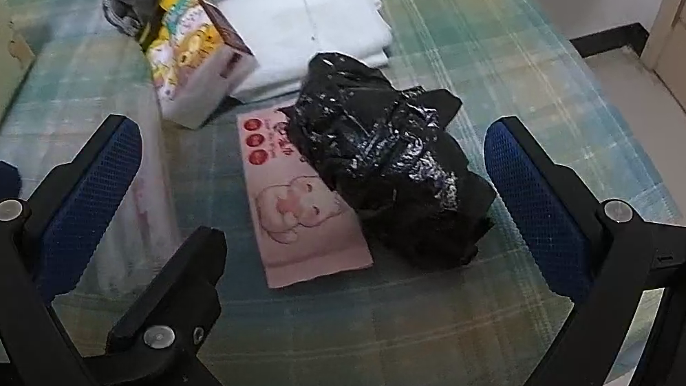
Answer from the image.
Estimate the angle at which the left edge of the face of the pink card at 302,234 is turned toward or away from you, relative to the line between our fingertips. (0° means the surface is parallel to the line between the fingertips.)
away by 7 degrees
